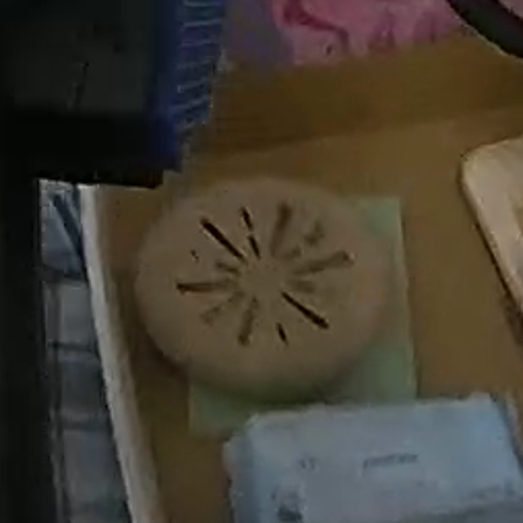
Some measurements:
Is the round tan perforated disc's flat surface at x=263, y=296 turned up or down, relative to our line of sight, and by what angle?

up by 23 deg

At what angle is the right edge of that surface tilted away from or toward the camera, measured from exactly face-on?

0 deg

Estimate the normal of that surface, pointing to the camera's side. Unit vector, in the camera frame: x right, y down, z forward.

x=0.00, y=-0.41, z=-0.91

